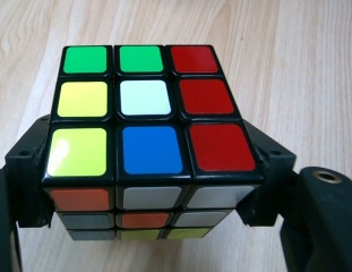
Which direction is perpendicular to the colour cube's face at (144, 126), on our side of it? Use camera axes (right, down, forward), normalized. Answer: (0.18, -0.52, -0.83)
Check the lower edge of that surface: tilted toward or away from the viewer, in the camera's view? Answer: toward
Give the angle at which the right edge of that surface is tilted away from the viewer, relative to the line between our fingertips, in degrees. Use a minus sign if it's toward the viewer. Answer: 0
